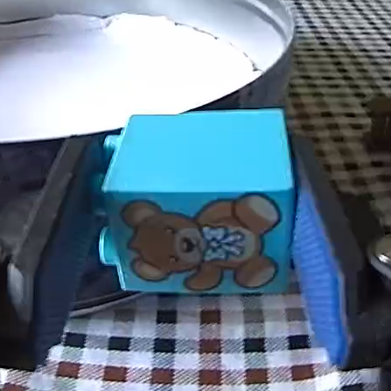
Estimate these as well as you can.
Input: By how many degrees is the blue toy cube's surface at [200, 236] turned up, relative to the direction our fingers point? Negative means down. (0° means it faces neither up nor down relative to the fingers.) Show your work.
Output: Normal (right, down, forward): x=-0.07, y=0.62, z=-0.78
Fingers: x=-0.02, y=-0.57, z=0.82
Result: -4
